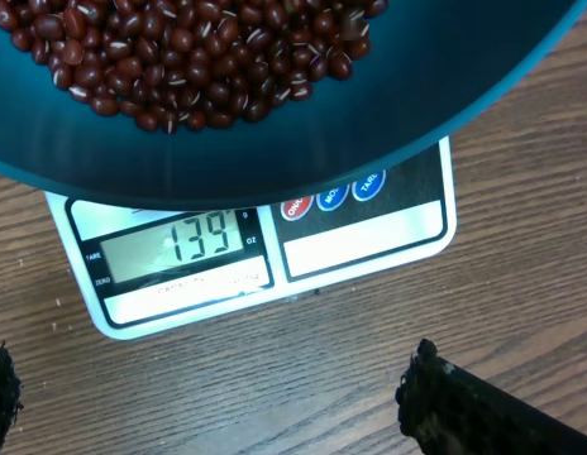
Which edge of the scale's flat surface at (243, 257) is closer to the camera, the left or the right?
The left edge
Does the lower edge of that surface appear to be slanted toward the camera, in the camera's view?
No
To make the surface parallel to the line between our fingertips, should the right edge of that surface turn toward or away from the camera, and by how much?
Turn it 5° toward the camera
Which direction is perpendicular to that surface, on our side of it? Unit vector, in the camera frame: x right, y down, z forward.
[0.25, 0.24, -0.94]
